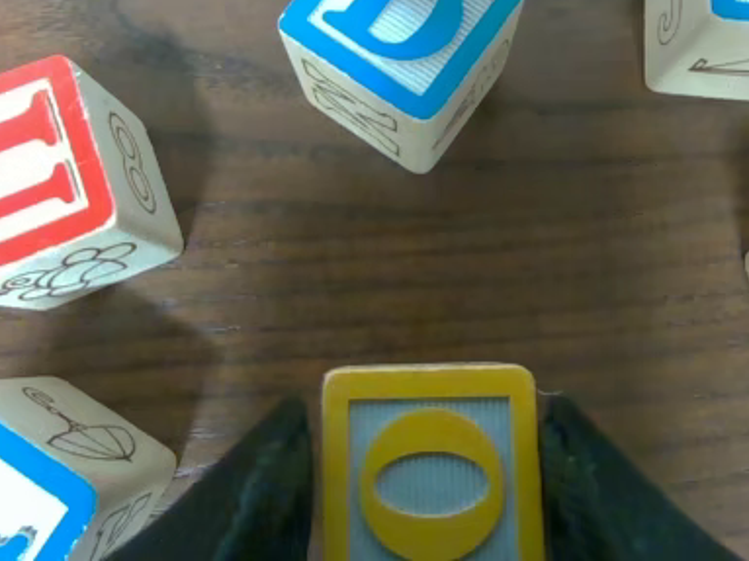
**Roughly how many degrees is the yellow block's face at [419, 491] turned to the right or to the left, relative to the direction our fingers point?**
left by 7 deg

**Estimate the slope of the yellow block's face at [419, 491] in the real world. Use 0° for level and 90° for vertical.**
7 deg

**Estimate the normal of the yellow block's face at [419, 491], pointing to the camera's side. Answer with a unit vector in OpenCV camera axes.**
x=-0.14, y=-0.20, z=-0.97

